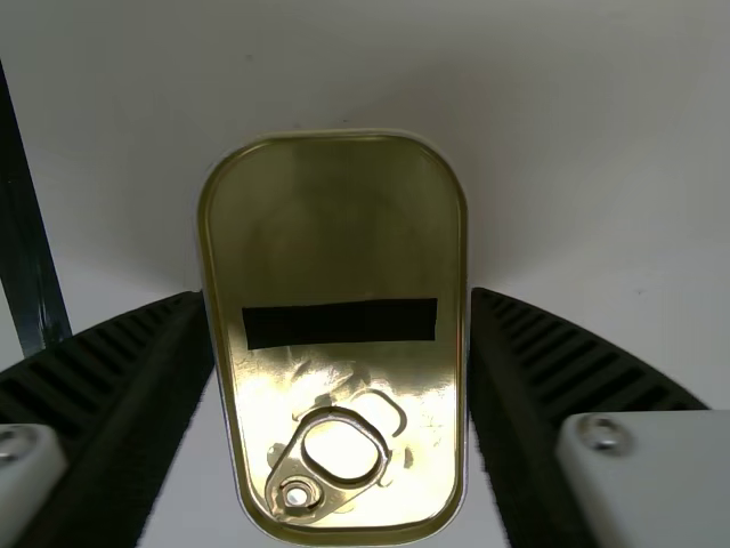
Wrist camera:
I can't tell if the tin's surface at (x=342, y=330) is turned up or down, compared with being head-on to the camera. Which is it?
down
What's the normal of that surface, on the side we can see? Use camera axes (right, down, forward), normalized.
x=-0.01, y=0.26, z=-0.96
